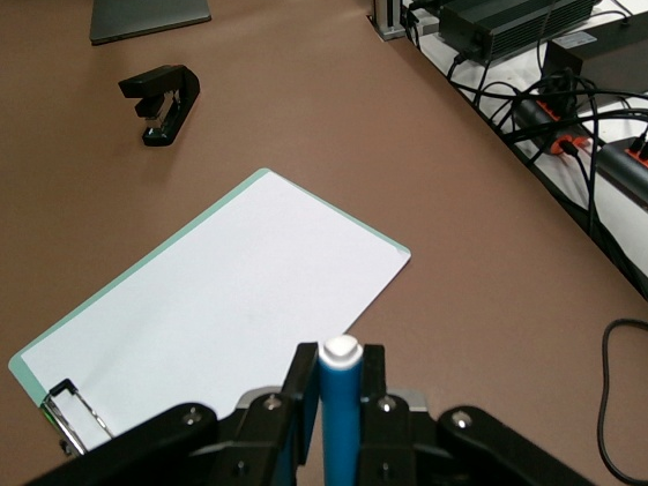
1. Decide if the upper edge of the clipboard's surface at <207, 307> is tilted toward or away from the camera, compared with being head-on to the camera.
Away from the camera.
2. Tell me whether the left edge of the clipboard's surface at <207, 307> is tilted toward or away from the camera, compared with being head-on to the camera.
Away from the camera.
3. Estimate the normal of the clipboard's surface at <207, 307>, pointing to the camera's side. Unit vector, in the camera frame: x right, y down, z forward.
x=-0.13, y=-0.62, z=-0.78
